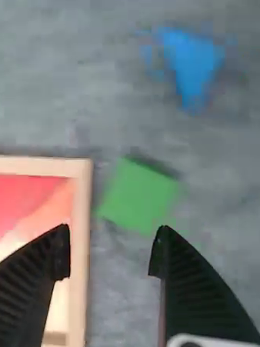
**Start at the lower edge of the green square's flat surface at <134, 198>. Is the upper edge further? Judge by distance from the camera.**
no

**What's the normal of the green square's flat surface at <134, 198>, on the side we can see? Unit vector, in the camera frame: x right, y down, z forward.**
[-0.01, 0.16, -0.99]

